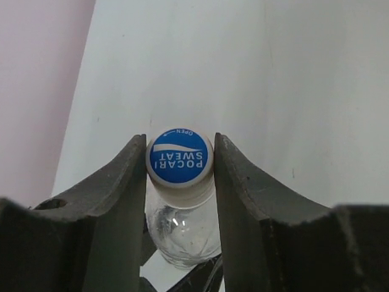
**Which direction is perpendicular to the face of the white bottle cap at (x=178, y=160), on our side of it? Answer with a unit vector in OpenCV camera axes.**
x=-0.06, y=-0.28, z=-0.96

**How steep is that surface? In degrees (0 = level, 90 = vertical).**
34°

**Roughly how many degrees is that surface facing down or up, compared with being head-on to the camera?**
14° up

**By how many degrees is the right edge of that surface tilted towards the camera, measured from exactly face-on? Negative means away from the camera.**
6

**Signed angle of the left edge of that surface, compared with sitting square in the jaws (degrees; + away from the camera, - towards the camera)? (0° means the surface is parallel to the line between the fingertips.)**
4

